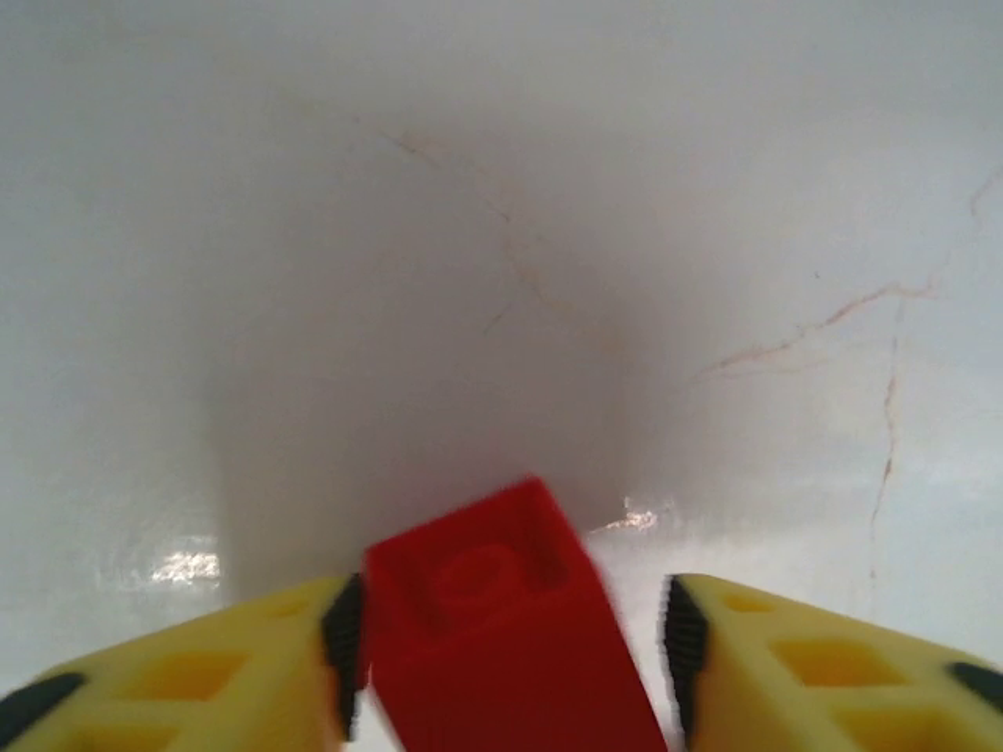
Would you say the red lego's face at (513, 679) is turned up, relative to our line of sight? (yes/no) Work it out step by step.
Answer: Normal (right, down, forward): (0.20, 0.22, -0.95)
Result: No
